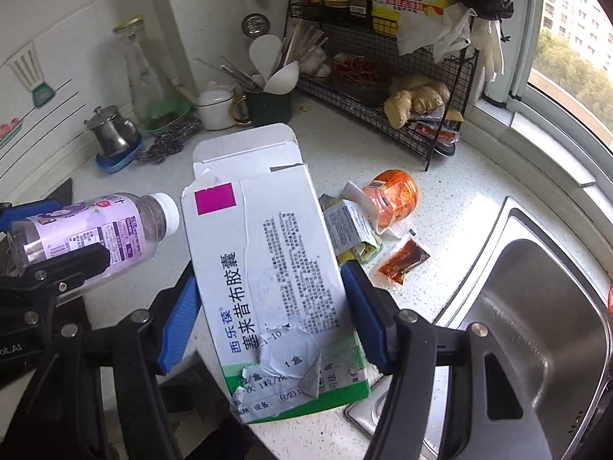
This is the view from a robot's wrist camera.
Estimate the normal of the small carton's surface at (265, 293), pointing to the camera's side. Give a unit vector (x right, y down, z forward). [0.03, -0.21, -0.98]
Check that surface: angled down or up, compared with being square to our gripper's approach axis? up
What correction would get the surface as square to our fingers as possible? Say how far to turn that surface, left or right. turn it 6° right
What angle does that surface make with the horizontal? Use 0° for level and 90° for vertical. 21°
